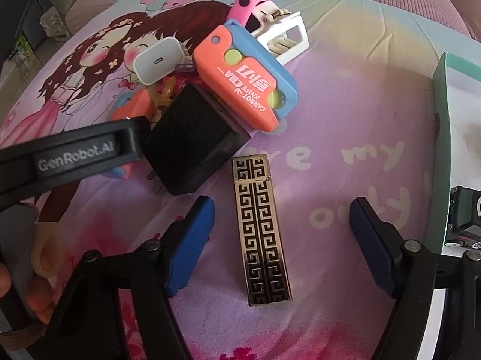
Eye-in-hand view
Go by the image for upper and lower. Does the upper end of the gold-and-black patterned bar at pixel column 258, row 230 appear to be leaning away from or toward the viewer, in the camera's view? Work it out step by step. Ends: upper column 248, row 154; lower column 271, row 304
Axis, lower to upper (right, down, forward): [-0.09, -0.92, 0.39]
Result: away
